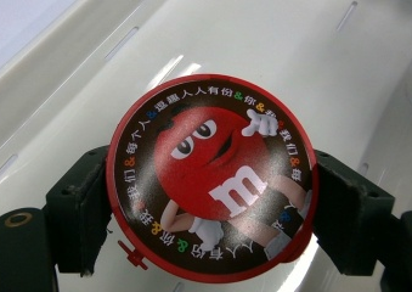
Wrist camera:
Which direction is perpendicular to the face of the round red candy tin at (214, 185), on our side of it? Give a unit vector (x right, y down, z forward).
(0.15, -0.31, -0.94)

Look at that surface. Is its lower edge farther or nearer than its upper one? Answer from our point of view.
Nearer

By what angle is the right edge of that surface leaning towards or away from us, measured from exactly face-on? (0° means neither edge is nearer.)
11 deg away

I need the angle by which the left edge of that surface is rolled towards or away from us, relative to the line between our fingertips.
4 deg towards

